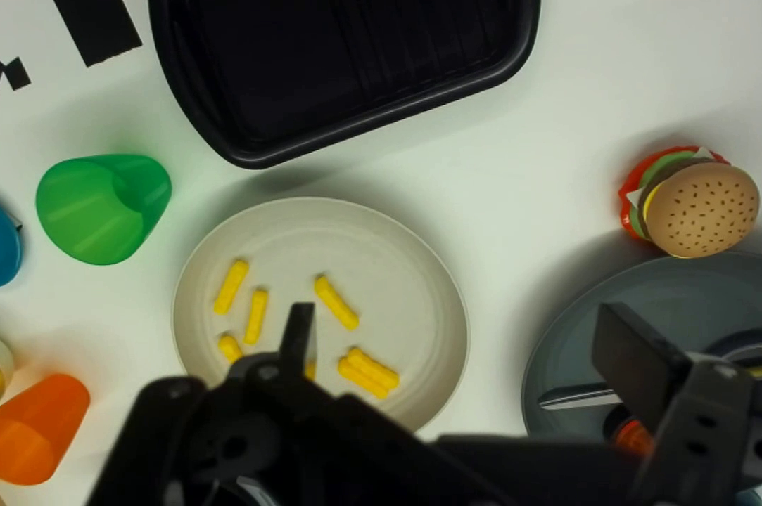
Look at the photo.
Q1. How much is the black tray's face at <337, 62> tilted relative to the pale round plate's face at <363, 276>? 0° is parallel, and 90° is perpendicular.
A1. 1 deg.

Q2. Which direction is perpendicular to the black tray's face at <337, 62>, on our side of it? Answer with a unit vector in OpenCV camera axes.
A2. [-0.04, 0.38, -0.92]

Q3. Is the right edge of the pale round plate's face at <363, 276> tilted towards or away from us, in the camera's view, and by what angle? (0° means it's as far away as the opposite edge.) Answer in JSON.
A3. {"direction": "towards", "degrees": 4}

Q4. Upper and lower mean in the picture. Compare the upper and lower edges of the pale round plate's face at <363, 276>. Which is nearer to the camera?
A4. Upper.

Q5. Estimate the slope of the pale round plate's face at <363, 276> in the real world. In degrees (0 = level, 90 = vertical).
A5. 1 deg.

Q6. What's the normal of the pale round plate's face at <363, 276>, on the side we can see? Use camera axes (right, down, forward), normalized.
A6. [-0.03, 0.40, -0.92]

